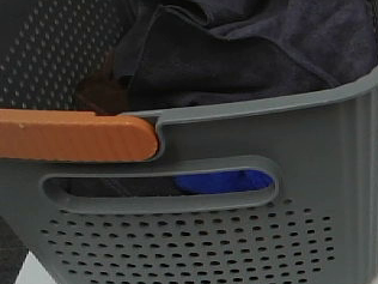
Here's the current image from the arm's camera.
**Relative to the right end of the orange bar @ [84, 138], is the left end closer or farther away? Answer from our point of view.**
Farther away

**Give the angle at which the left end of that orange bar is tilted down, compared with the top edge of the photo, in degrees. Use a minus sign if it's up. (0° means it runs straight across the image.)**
-4

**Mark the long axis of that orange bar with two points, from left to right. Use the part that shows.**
[0, 132] and [159, 144]

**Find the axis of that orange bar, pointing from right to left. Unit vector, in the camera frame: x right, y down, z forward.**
[-0.96, -0.05, 0.28]

